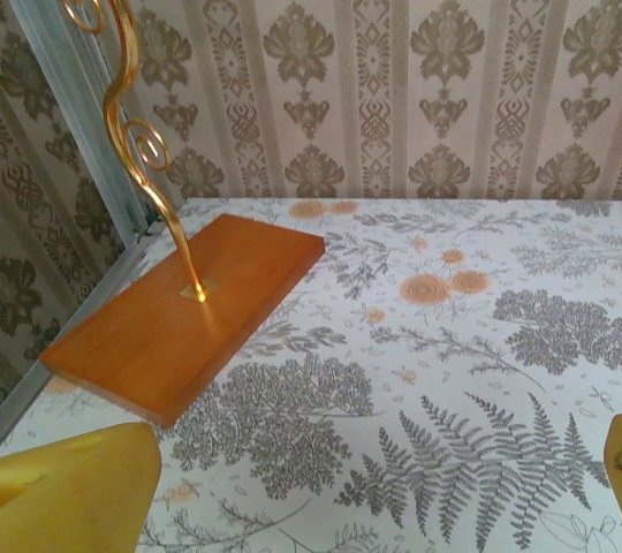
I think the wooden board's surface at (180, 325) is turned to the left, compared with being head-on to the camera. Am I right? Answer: yes
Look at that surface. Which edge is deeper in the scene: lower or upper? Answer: the upper edge
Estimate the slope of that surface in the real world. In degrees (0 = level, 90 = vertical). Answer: 2°
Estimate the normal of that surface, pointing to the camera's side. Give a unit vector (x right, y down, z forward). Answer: (-0.10, -0.76, -0.64)
